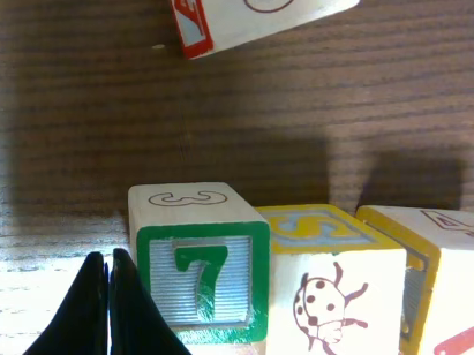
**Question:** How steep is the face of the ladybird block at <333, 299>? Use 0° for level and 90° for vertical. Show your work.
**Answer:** Normal (right, down, forward): [0.28, 0.33, -0.90]
Up: [0.31, 0.25, -0.92]
Result: 5°.

